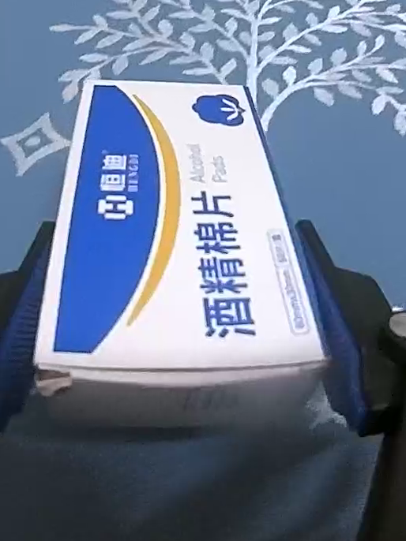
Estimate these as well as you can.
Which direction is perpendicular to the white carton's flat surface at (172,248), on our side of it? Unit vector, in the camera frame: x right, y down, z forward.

x=0.12, y=-0.61, z=-0.78

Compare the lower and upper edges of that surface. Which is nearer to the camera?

Lower.

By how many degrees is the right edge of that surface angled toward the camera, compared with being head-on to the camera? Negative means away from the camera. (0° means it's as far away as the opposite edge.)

-6

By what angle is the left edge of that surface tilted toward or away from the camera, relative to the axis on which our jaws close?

5 deg toward.

